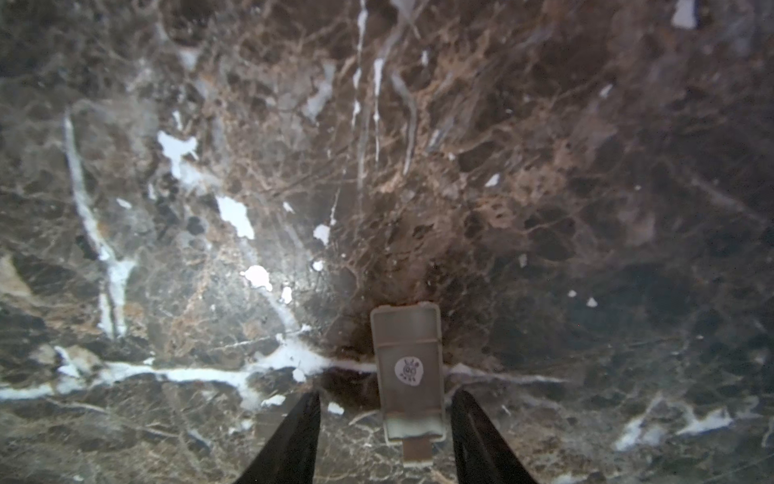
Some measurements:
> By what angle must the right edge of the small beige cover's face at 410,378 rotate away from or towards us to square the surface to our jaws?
Turn it 3 degrees away from us
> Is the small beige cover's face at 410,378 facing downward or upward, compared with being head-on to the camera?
Down
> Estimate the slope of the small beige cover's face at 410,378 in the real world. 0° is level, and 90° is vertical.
4 degrees
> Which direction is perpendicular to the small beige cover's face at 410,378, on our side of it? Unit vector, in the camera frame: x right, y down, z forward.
(-0.03, 0.32, -0.95)
